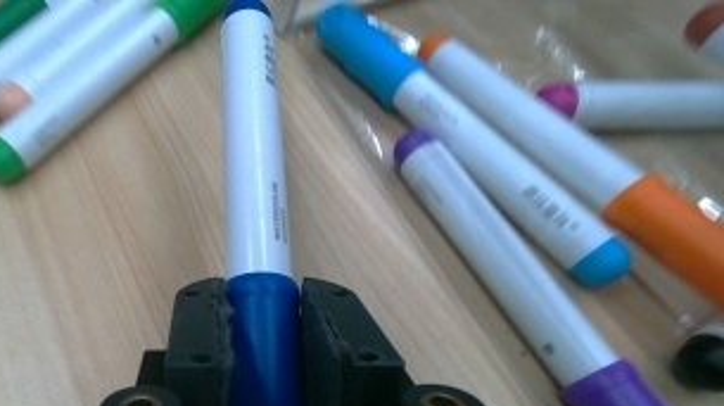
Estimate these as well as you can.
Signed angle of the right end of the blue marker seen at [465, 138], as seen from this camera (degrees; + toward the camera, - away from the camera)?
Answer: 20
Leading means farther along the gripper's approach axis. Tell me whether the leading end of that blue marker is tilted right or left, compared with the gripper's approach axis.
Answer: left
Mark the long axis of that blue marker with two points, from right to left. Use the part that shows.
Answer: [621, 277] and [323, 12]
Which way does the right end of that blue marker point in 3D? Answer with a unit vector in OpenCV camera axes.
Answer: x=0.63, y=0.69, z=-0.35
